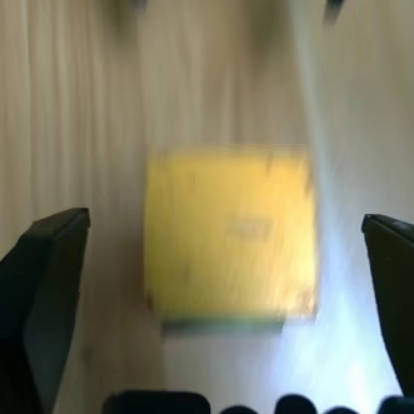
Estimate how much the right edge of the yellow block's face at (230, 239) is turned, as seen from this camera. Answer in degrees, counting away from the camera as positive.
-1
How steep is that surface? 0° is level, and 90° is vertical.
4°
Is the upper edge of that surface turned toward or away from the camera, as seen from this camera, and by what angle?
Away by 9°
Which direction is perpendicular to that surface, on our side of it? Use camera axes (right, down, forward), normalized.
x=-0.07, y=-0.22, z=-0.97
